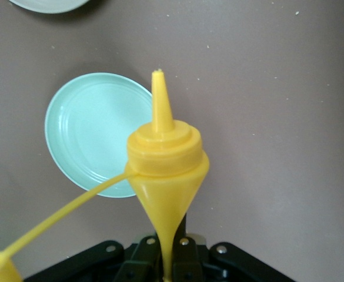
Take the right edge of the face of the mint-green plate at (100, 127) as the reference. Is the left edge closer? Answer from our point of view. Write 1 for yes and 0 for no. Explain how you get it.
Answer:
Normal (right, down, forward): x=-0.11, y=0.33, z=-0.94
Result: 0
